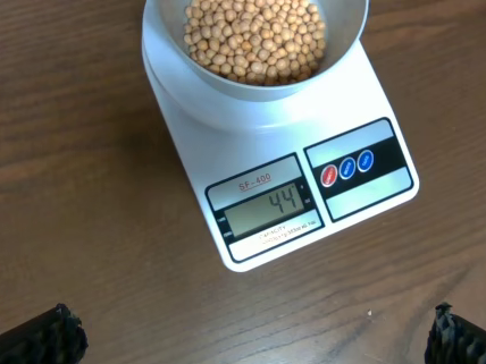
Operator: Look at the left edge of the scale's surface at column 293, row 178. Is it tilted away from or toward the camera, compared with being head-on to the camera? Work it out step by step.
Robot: Normal (right, down, forward): [0.09, -0.09, -0.99]
Result: Toward.
